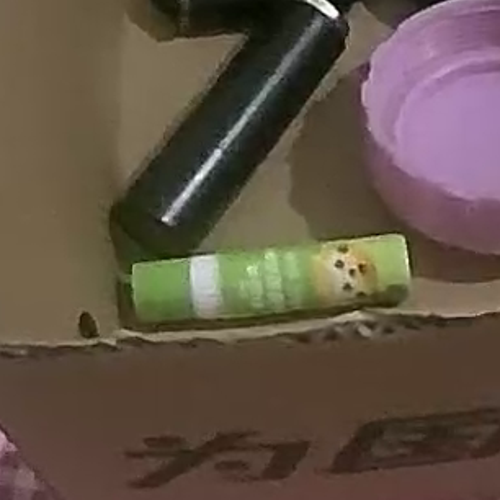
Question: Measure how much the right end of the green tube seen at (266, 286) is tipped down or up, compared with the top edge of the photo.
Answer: 6° up

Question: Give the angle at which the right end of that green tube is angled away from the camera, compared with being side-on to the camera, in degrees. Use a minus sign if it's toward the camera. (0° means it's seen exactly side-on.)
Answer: -3

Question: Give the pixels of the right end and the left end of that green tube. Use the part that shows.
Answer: (411, 269) and (121, 300)

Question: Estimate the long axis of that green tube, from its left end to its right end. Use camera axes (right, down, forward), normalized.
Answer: (0.99, -0.11, -0.07)

